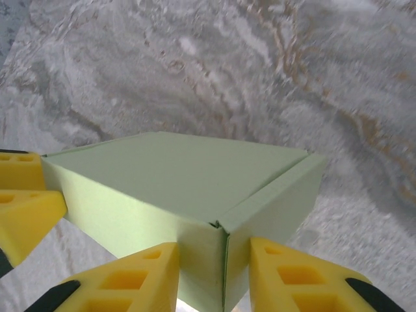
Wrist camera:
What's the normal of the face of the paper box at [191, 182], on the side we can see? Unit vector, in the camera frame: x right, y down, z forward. (-0.03, -0.95, -0.30)
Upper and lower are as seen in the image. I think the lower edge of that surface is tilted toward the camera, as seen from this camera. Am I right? yes
